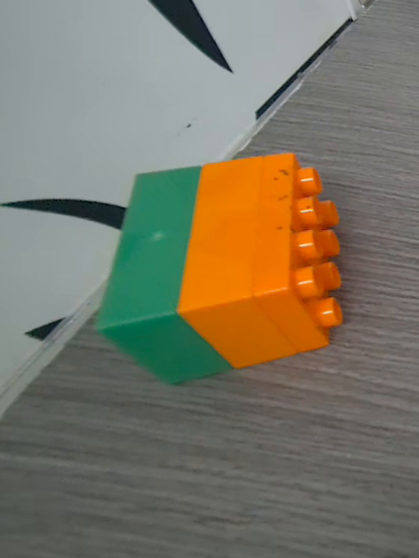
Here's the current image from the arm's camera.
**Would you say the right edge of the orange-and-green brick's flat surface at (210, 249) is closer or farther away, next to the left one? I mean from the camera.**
Closer

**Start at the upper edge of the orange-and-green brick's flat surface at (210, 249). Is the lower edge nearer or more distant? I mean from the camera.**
Nearer

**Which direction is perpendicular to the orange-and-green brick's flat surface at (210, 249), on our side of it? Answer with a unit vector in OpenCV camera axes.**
x=-0.47, y=-0.61, z=-0.64

